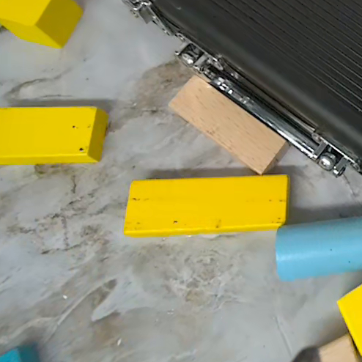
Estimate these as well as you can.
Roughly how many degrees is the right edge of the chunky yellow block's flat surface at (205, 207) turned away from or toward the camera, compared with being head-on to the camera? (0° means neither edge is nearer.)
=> 18 deg toward
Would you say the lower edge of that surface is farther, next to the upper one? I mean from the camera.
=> no
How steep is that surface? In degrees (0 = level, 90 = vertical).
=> 1 deg
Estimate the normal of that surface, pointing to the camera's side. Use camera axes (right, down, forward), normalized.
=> x=-0.33, y=-0.25, z=-0.91
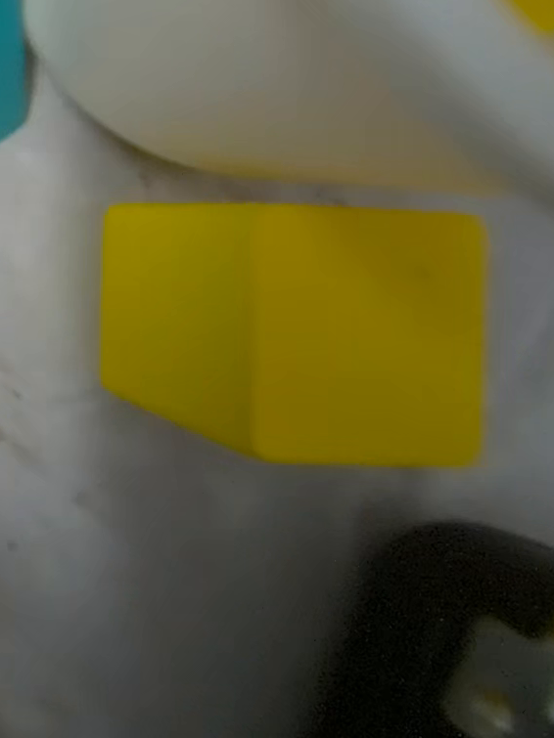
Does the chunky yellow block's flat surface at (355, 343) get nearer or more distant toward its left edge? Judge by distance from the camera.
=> nearer
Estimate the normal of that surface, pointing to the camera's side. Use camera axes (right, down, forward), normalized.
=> x=0.63, y=0.17, z=-0.76
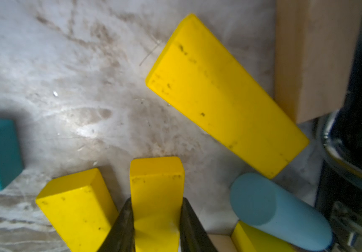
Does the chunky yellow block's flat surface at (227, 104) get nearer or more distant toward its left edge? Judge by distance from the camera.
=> nearer
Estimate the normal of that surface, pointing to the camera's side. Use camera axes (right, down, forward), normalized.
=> x=0.26, y=0.38, z=-0.89
